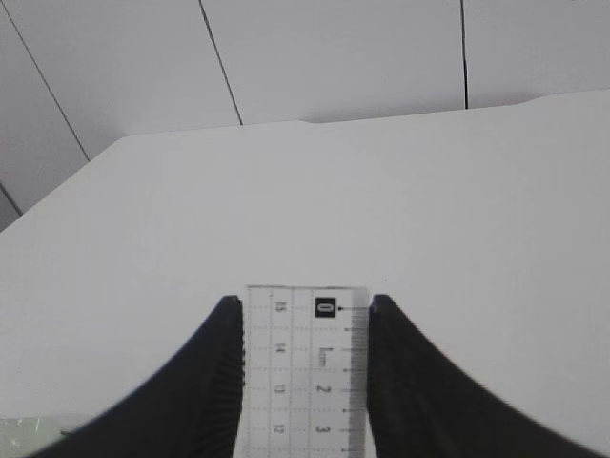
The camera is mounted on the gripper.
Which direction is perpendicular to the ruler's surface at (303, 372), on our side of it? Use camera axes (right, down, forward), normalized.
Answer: x=-0.15, y=0.07, z=-0.99
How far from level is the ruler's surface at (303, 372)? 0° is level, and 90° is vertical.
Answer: 57 degrees
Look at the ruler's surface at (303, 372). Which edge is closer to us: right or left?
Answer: right
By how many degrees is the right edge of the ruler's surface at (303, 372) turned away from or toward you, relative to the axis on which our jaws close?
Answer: 10 degrees toward
